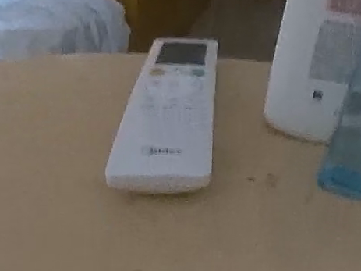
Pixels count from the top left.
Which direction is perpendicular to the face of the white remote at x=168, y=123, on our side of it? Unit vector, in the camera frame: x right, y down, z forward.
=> (0.05, -0.86, -0.51)
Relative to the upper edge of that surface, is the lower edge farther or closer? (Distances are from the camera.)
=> Closer
